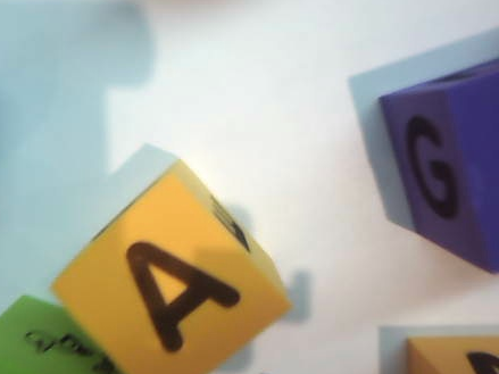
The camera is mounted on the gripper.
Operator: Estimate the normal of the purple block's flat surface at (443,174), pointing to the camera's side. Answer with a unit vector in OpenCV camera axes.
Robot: [-0.96, 0.29, -0.03]
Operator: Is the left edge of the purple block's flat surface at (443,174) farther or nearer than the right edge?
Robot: Farther.
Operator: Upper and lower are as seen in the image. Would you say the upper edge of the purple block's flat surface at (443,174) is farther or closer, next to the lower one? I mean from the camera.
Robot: Closer.
